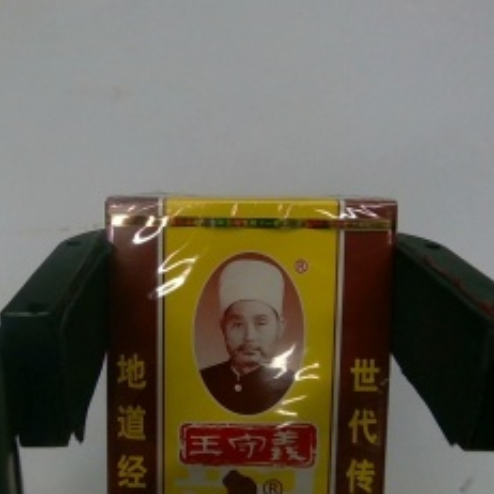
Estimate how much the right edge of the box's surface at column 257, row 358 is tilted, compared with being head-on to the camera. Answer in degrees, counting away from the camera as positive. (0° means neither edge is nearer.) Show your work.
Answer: Normal (right, down, forward): [0.11, 0.02, -0.99]
Result: 8
